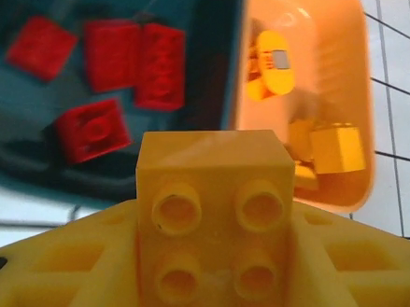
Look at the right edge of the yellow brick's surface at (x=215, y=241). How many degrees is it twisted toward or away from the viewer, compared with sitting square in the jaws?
5° away.

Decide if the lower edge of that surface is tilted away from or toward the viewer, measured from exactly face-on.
Away.

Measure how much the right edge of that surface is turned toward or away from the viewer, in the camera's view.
7° away.

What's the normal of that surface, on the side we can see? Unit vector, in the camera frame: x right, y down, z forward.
(0.07, 0.36, -0.93)

